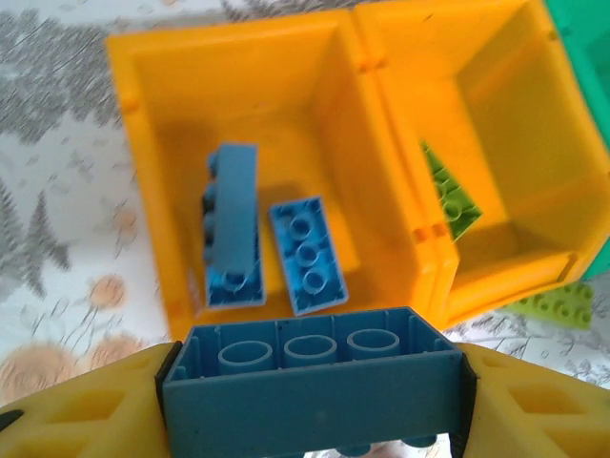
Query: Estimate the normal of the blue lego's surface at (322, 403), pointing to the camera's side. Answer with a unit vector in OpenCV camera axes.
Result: x=0.12, y=0.08, z=-0.99
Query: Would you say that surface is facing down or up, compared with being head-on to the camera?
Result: Down
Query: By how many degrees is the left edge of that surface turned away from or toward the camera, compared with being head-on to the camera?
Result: 11° toward the camera
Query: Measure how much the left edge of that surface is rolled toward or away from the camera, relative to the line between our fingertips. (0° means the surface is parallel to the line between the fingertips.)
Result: 8° toward the camera
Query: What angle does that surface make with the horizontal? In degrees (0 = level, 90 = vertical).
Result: 15°
